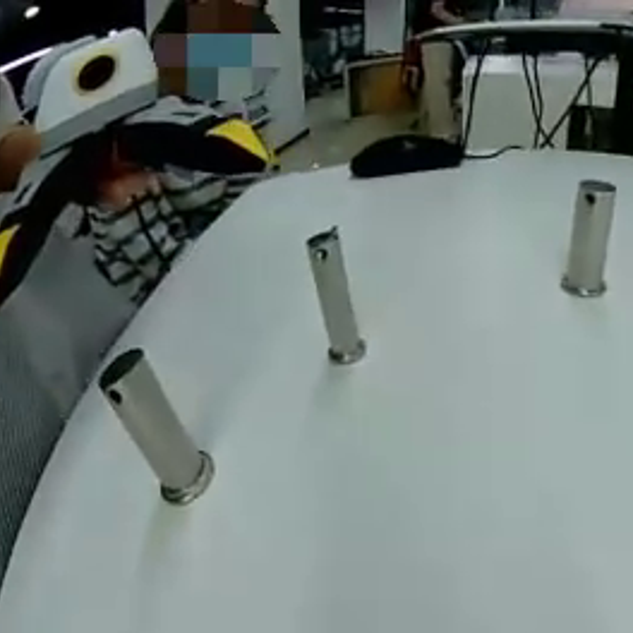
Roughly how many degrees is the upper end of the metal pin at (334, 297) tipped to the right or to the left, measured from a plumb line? 0°
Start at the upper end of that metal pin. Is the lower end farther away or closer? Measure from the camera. farther away
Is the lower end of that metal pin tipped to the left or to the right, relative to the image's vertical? right
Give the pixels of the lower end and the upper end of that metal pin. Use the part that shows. (349, 363) and (321, 231)
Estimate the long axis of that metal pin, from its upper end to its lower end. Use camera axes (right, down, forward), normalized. (0.24, 0.82, 0.52)
